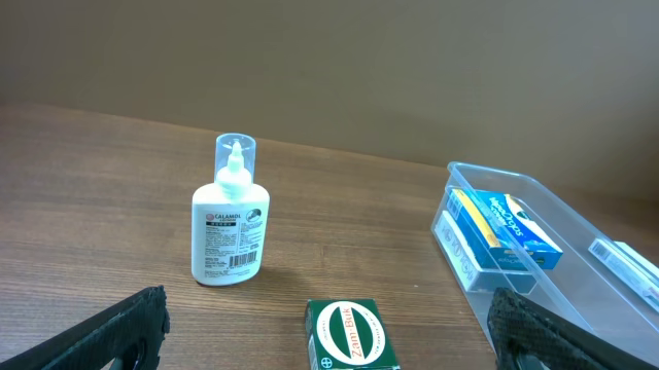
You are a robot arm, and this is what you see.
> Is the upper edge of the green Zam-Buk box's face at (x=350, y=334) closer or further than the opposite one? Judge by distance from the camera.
further
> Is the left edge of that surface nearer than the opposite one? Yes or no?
yes
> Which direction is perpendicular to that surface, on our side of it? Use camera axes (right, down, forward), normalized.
[0.21, -0.83, -0.51]
